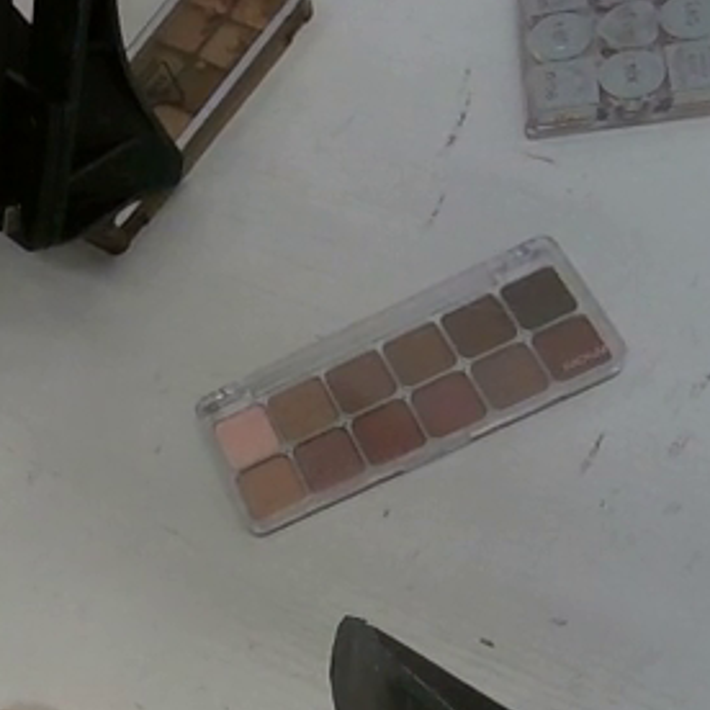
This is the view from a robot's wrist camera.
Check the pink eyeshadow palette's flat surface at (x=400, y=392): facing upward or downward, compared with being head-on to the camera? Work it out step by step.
Normal (right, down, forward): [-0.10, -0.46, -0.88]
Result: Upward.
